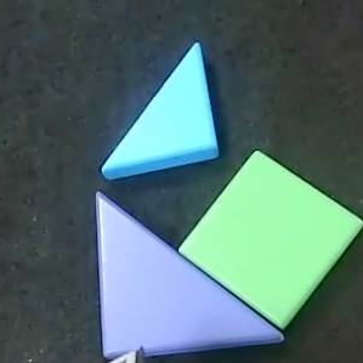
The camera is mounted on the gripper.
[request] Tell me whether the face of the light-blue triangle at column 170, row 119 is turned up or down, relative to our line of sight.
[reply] Up
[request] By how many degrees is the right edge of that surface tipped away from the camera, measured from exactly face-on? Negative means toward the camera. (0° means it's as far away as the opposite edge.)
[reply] -13
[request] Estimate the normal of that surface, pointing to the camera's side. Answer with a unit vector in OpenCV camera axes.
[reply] x=-0.17, y=-0.39, z=-0.91
